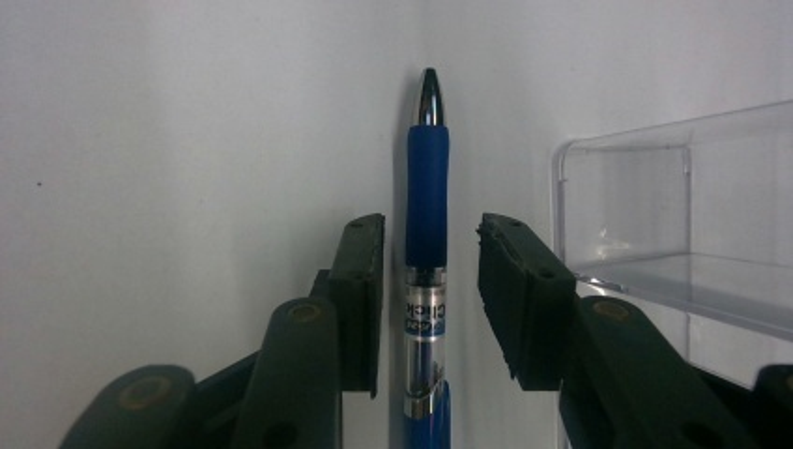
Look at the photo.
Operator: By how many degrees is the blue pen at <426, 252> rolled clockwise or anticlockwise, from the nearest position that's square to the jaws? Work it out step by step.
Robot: Ends: upper <429, 68>; lower <423, 448>
Axis, lower to upper (right, down, forward): x=0.01, y=-1.00, z=-0.05
Fingers: x=-0.01, y=-0.31, z=0.95
Result: 0°.
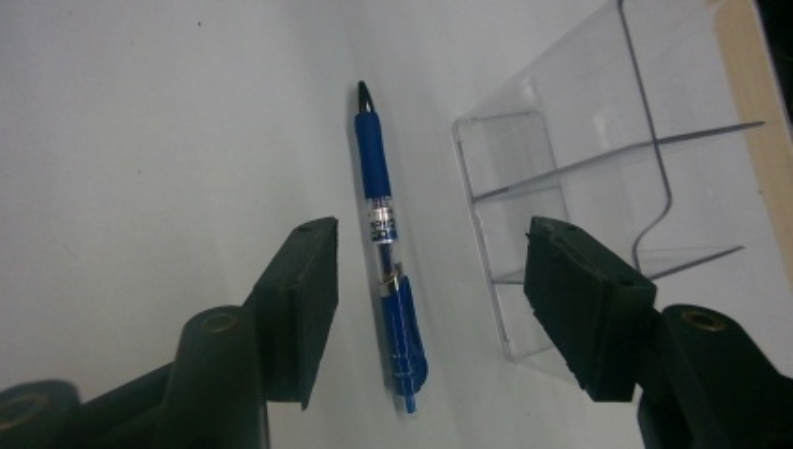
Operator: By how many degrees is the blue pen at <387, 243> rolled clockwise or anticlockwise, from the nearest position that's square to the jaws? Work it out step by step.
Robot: Ends: upper <359, 81>; lower <416, 411>
Axis, lower to upper (right, down, forward): x=-0.17, y=-0.98, z=0.07
Fingers: x=-0.01, y=-0.31, z=0.95
Result: Anticlockwise by 11°.
